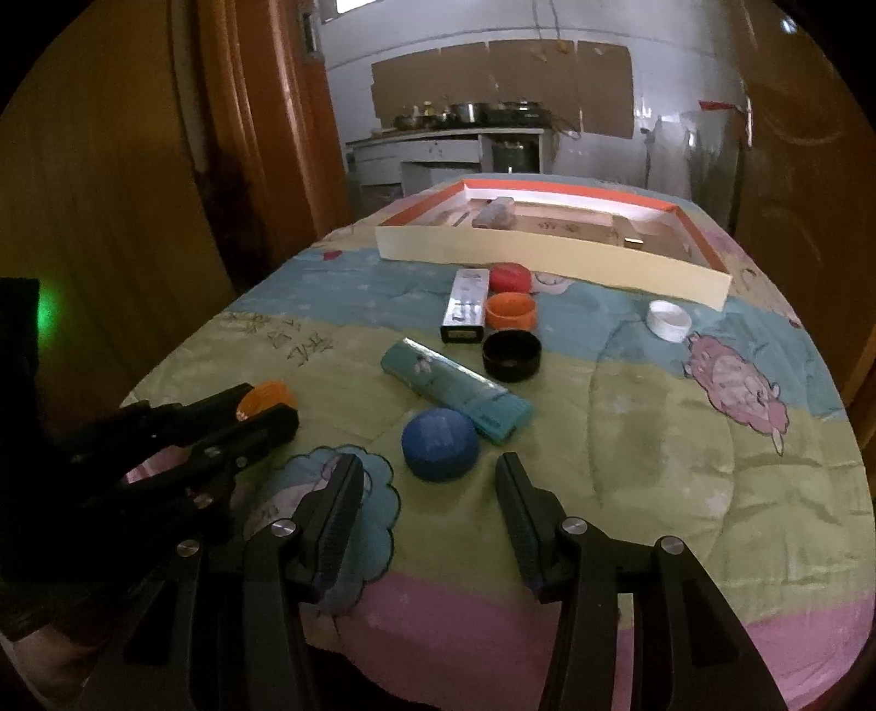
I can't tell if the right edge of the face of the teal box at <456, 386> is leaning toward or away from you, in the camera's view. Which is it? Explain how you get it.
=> Normal (right, down, forward): [-0.30, -0.63, -0.72]
Result: Toward
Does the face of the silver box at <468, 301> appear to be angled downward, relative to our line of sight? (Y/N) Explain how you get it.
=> Normal (right, down, forward): [-0.14, -0.77, -0.62]
Result: N
